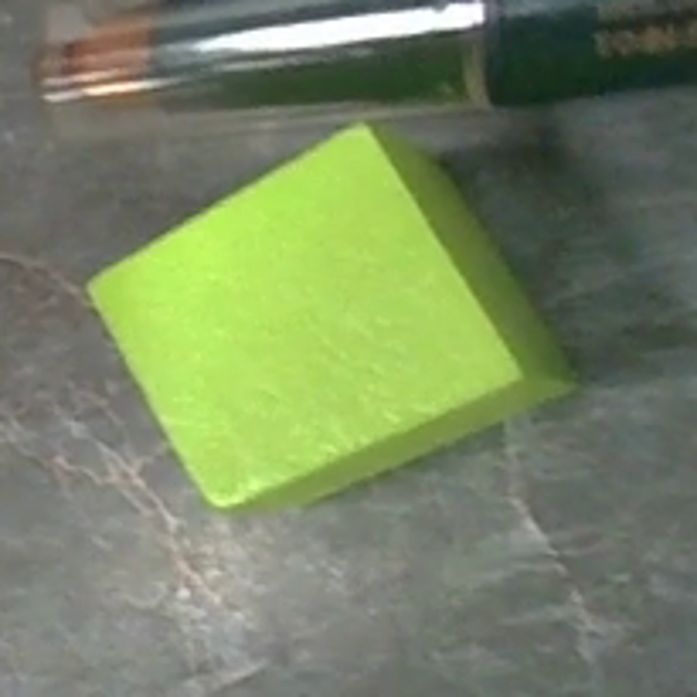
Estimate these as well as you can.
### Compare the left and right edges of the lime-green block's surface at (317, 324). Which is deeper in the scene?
Left.

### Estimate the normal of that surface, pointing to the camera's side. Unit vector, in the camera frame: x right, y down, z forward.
[-0.24, -0.04, -0.97]

